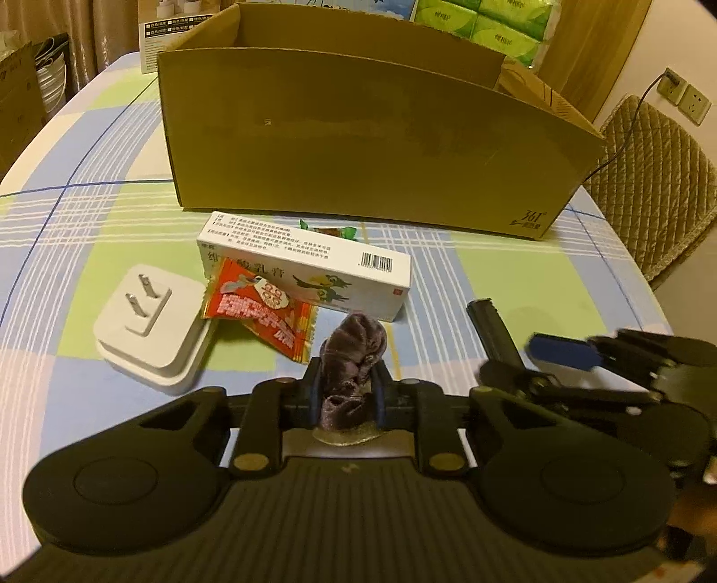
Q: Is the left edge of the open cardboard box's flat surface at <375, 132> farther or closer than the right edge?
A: Closer.
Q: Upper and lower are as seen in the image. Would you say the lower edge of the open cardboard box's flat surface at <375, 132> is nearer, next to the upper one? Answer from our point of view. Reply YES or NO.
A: NO
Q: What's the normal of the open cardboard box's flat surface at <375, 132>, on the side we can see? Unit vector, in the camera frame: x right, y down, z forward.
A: (0.08, 0.84, -0.54)
